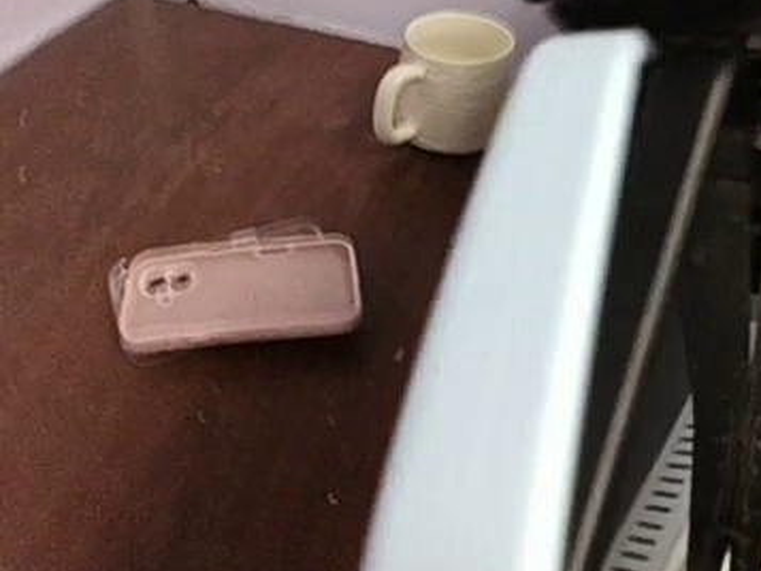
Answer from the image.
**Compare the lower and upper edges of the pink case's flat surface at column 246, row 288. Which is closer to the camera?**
The lower edge

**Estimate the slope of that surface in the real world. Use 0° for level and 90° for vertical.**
3 deg

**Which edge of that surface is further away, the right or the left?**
The left edge

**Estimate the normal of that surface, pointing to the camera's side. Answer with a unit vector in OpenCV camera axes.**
[-0.08, -0.72, -0.69]

